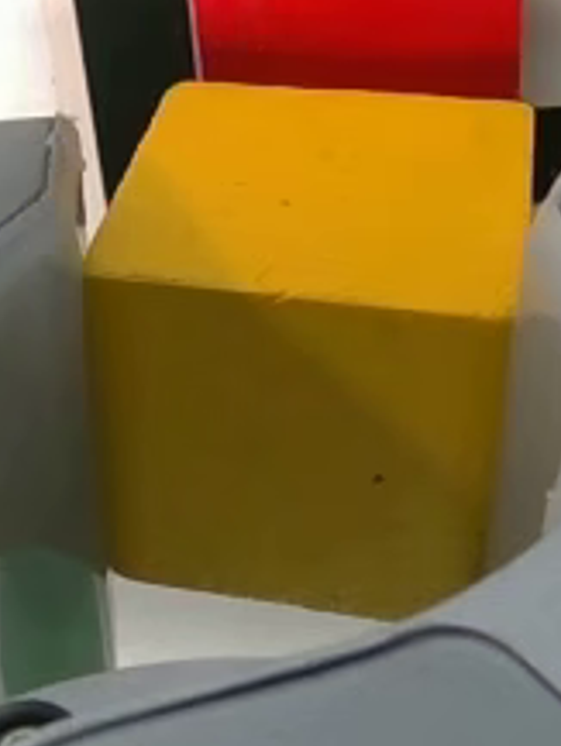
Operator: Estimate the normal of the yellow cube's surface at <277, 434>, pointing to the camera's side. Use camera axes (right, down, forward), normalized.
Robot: [-0.15, 0.47, -0.87]
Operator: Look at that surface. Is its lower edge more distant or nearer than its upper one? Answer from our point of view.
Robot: more distant
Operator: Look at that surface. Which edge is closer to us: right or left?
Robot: right
